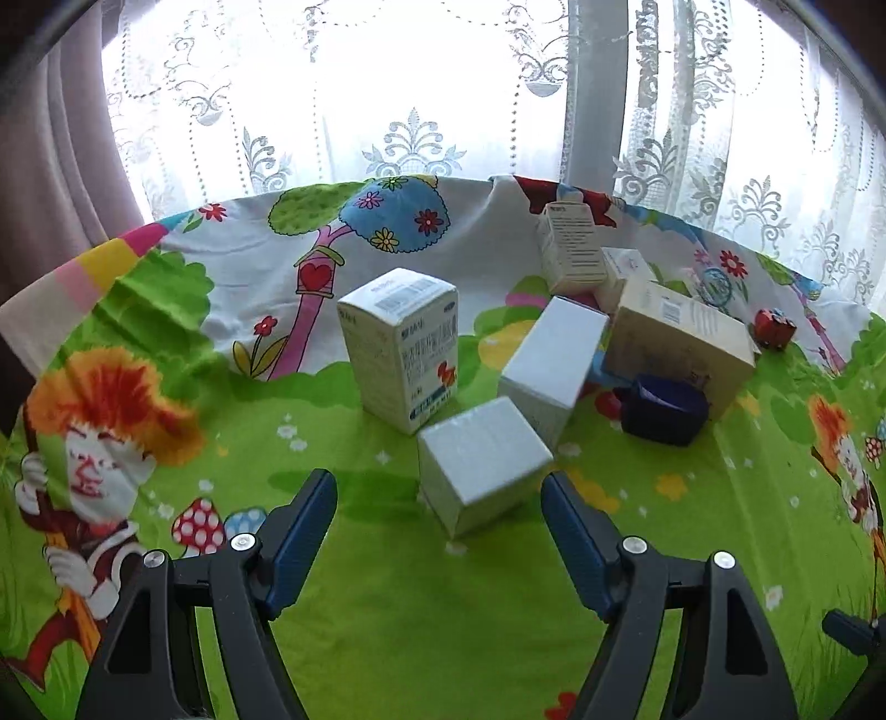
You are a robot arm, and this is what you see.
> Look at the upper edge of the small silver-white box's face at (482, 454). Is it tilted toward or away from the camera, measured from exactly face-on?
Away from the camera.
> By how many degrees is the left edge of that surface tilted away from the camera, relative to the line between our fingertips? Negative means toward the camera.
1
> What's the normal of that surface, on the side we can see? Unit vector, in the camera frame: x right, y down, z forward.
(0.00, -0.71, -0.70)
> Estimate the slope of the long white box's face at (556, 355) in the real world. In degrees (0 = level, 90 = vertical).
0°.
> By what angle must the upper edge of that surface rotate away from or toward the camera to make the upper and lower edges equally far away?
Turn it 49° toward the camera.
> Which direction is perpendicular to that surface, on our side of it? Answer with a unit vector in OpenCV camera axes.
(0.00, -0.73, -0.69)
